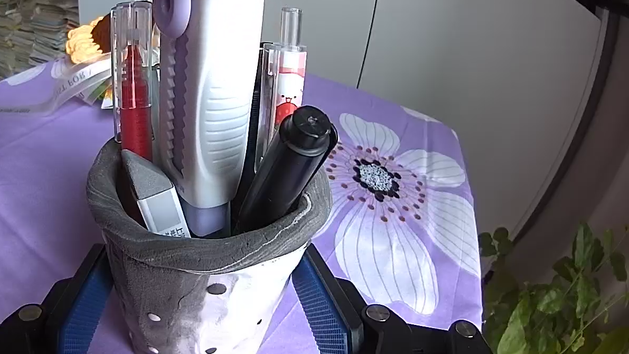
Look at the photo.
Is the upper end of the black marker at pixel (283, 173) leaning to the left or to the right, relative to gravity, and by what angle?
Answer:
Right by 13°.
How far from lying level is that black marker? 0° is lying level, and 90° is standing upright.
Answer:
74°.
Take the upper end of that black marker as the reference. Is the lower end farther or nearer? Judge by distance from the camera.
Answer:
Farther.
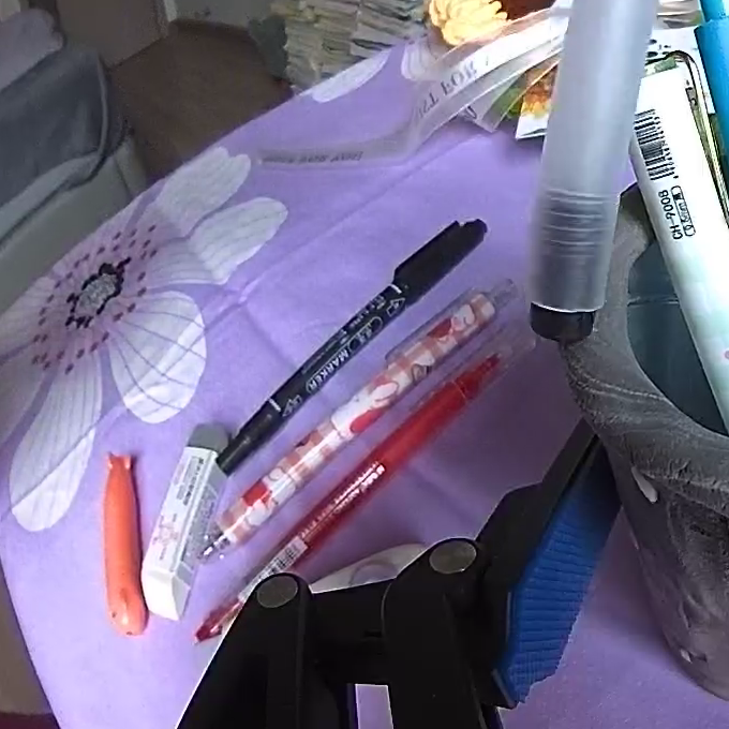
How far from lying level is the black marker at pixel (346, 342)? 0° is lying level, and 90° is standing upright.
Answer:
1°.
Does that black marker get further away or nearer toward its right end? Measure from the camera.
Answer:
Further away.
